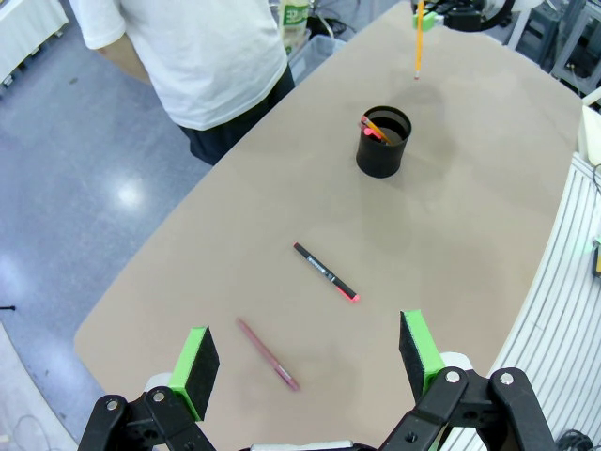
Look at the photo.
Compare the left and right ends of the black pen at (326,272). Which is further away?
The left end
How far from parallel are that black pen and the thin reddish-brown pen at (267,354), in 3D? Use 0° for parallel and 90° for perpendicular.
4°
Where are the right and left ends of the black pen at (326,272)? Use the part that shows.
(357,301) and (294,243)
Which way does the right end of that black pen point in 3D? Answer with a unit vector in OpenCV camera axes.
[0.71, 0.63, -0.32]
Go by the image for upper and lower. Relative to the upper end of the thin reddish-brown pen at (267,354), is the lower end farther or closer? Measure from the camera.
Closer
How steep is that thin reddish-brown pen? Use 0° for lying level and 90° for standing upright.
1°
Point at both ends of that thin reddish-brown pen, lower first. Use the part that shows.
(298,390) and (237,318)
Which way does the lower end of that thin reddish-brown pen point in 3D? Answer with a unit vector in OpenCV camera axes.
[0.65, 0.67, -0.35]
